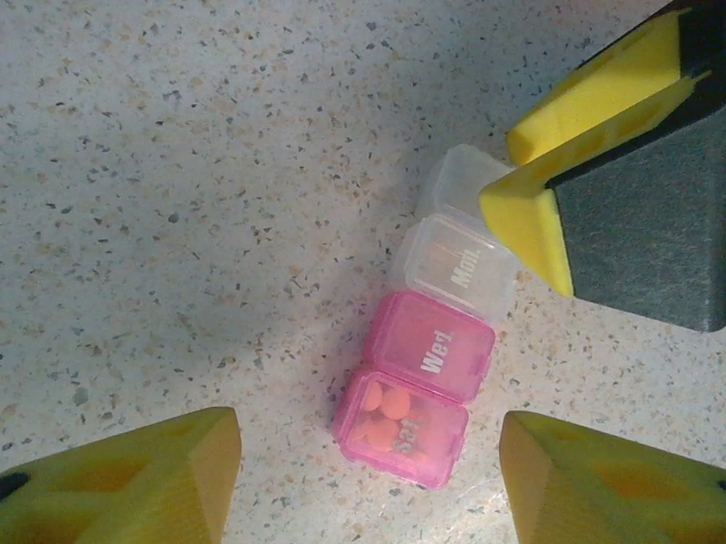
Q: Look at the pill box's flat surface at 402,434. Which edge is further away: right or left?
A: right
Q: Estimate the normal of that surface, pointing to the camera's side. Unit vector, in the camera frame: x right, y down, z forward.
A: (0.26, -0.15, -0.95)
